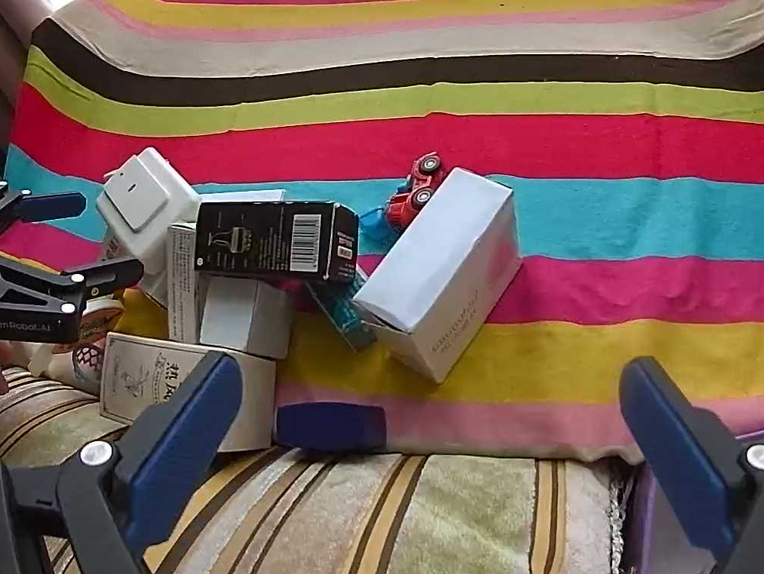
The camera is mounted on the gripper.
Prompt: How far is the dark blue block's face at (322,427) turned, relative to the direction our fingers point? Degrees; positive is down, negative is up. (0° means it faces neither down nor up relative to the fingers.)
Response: -41

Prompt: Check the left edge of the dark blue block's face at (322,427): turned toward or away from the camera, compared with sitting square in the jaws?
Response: Away from the camera

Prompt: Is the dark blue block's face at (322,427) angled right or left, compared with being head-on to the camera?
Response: Left

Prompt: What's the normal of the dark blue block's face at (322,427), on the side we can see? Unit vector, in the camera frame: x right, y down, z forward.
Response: [-0.26, -0.30, -0.92]

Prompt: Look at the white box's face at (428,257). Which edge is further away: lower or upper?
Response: The upper edge

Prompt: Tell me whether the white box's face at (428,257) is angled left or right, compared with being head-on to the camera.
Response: Left

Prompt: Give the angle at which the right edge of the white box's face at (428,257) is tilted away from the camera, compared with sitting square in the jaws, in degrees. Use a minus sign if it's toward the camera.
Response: -11

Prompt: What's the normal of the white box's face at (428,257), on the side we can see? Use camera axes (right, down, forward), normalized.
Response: [-0.28, -0.49, -0.83]

